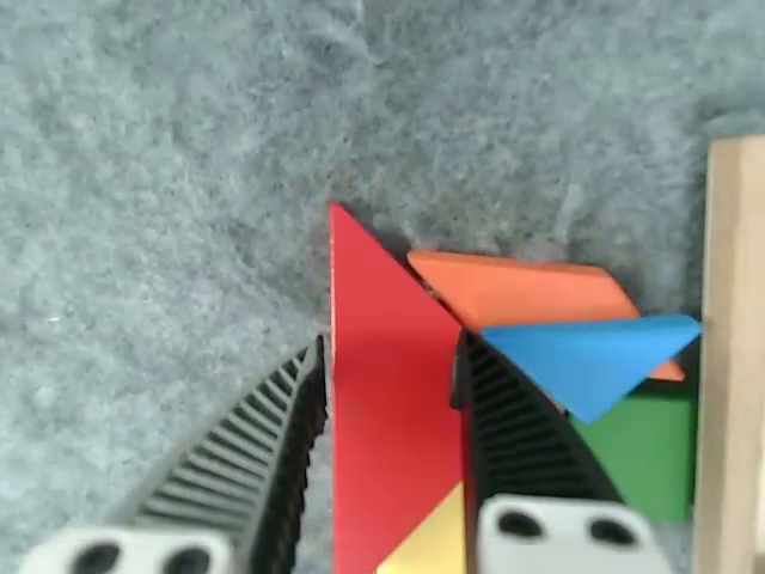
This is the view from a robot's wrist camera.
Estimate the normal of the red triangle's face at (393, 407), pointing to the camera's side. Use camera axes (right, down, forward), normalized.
(0.03, 0.20, -0.98)

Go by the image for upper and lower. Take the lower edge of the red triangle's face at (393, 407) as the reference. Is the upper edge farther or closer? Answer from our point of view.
Closer

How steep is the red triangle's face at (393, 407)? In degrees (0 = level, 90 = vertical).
3°

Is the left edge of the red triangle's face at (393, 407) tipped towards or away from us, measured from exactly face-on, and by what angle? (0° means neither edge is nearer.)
Towards us by 3°

